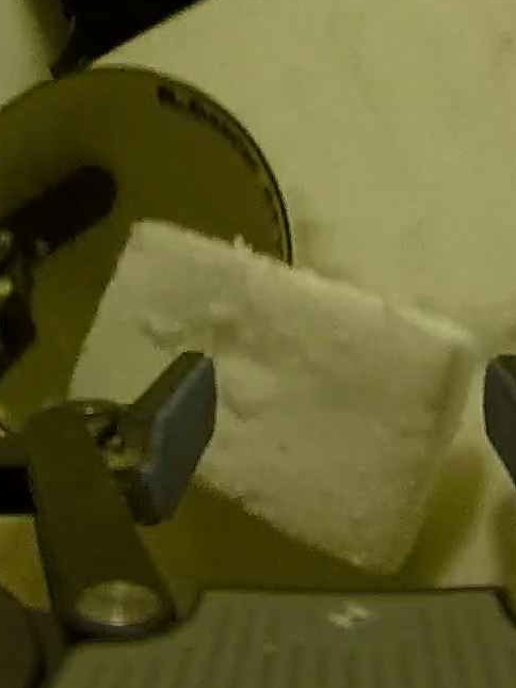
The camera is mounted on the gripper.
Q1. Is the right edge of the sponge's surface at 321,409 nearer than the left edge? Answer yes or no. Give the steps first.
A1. Normal (right, down, forward): (-0.45, -0.08, -0.89)
Result: Yes

